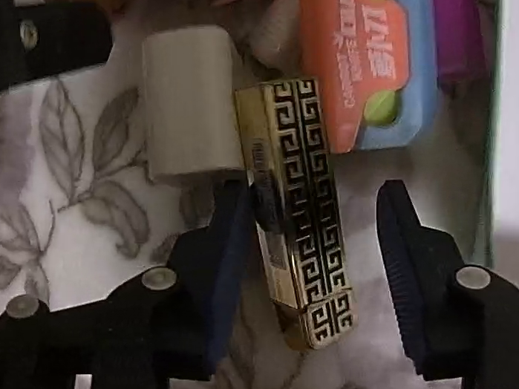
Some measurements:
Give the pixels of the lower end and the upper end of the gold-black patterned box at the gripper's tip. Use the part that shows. column 324, row 347 and column 276, row 79
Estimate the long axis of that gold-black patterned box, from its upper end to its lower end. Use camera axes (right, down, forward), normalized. [0.17, 0.98, 0.13]
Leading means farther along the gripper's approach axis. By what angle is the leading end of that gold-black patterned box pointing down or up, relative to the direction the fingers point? 69° up
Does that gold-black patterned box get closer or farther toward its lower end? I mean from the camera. farther
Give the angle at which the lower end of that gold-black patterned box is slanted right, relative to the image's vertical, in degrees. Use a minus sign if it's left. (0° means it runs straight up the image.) 10
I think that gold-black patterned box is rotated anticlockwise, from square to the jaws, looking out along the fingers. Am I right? yep
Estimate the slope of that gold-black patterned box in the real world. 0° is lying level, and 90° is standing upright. 14°
